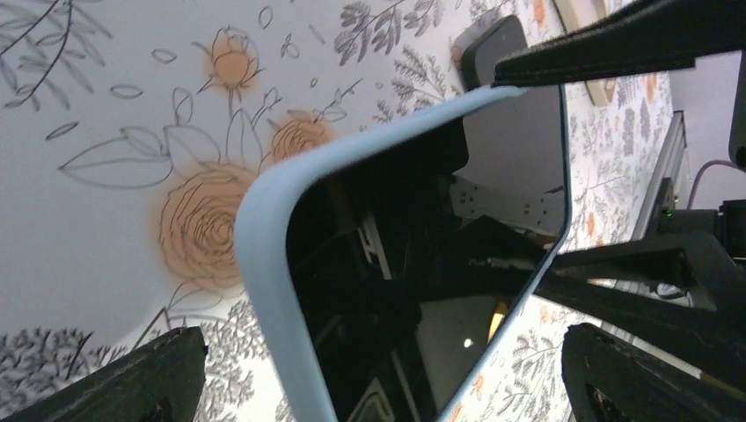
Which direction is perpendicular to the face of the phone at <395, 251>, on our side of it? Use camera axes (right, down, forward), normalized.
x=0.75, y=0.05, z=-0.65

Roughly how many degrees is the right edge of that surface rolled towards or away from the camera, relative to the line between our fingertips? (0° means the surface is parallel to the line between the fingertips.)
Away by 50 degrees

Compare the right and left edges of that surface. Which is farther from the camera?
Right

